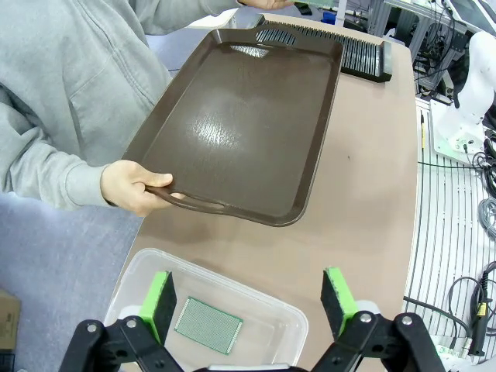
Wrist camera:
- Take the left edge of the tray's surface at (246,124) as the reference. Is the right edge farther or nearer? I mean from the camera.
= nearer
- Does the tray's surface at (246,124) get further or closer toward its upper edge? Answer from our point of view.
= further
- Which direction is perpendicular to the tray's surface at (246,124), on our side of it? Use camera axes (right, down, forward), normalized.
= (-0.17, -0.42, -0.89)
